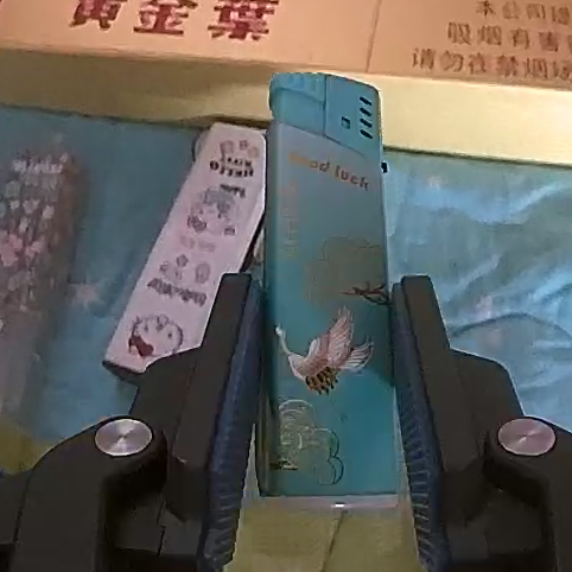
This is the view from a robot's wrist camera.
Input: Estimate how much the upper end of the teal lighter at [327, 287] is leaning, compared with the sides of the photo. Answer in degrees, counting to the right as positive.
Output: -1
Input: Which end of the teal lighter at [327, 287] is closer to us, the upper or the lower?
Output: lower
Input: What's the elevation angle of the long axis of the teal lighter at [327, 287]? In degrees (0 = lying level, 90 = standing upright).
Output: 3 degrees
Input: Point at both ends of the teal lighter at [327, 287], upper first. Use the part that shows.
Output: [323, 72] and [331, 501]
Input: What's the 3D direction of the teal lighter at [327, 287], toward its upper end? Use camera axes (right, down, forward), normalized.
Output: [0.01, -0.93, 0.36]
